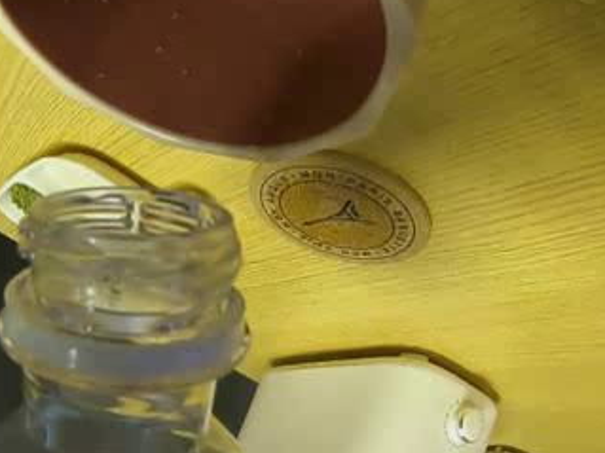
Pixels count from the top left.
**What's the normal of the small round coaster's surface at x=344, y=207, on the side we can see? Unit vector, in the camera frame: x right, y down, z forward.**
x=-0.37, y=0.76, z=-0.54

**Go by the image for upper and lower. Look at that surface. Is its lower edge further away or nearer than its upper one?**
further away

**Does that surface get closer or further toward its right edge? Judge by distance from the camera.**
closer

